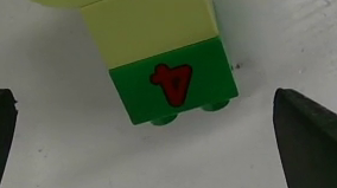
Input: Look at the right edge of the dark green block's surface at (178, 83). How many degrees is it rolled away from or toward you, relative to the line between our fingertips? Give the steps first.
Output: Normal (right, down, forward): (0.01, 0.54, -0.84)
Line between the fingertips: (1.00, -0.01, 0.02)
Result: 0 degrees
